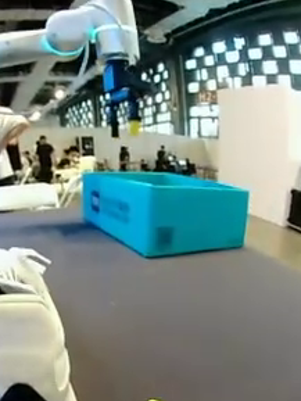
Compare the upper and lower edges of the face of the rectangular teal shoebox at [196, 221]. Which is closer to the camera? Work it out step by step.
Normal (right, down, forward): [0.54, 0.16, -0.83]
Result: the upper edge
